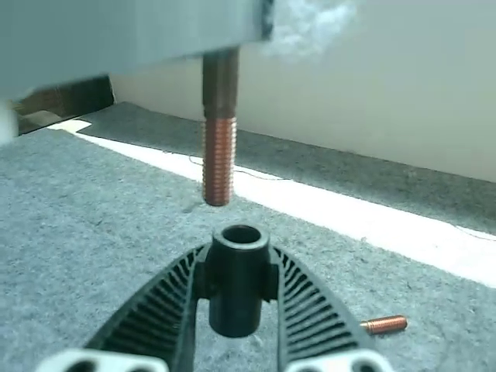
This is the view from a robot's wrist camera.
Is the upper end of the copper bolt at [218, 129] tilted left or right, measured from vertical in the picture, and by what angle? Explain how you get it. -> Ends: upper [221, 47]; lower [216, 205]
Result: 2° right
